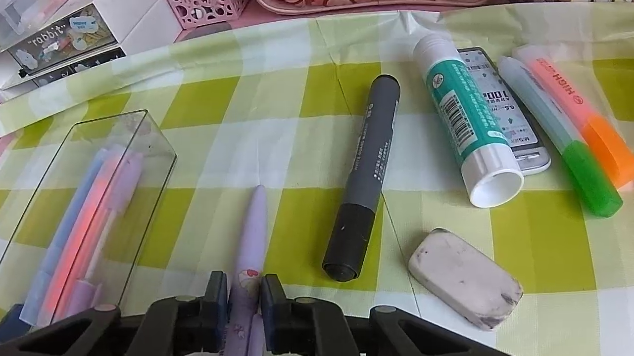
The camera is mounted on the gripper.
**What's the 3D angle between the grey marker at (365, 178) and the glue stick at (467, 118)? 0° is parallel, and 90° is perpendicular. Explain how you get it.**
Ends: upper (386, 74); lower (338, 281)
Axis, lower to upper (right, down, forward): (0.26, -0.80, 0.54)
Other ends: upper (425, 36); lower (500, 205)
Other axis, lower to upper: (-0.05, -0.79, 0.60)
Result: 18°

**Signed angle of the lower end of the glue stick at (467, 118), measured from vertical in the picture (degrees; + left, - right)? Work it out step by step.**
Ends: lower (500, 205); upper (425, 36)
Result: -24

